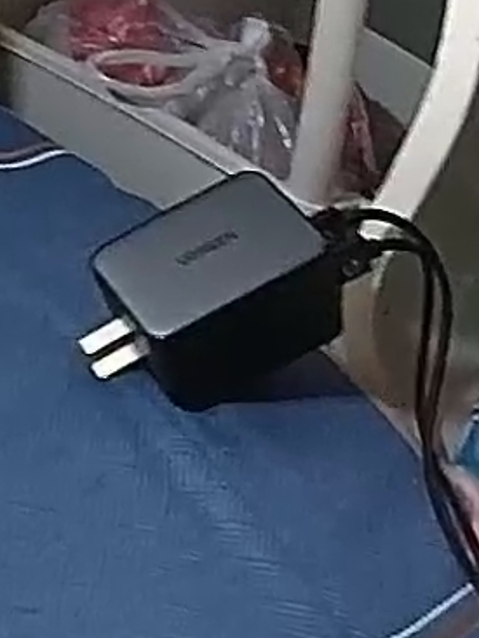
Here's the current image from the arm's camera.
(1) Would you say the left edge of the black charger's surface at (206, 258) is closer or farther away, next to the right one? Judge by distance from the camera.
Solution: farther away
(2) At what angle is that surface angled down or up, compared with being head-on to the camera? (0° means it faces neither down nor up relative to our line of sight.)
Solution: up by 37°
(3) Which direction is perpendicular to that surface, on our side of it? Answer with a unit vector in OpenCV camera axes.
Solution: [-0.12, -0.56, -0.82]
